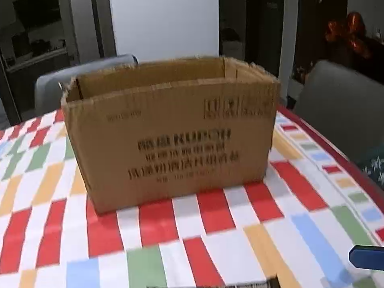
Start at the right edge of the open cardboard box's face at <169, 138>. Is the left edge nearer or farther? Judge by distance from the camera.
nearer
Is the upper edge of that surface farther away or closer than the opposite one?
closer
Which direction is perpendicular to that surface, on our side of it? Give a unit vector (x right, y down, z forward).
(0.29, 0.50, -0.82)
